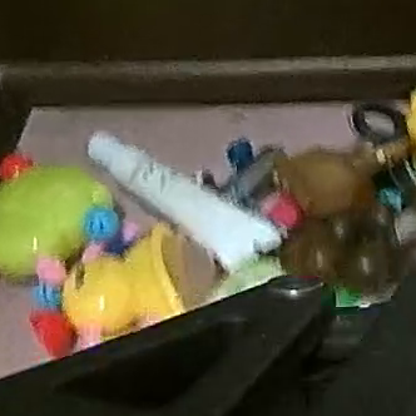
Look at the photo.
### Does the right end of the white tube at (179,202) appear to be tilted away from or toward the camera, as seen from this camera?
toward

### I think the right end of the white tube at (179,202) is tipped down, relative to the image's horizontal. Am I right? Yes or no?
yes

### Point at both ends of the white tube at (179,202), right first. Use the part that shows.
(271,260) and (89,140)

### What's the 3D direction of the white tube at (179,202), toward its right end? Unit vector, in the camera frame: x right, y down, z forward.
[0.61, 0.37, -0.70]

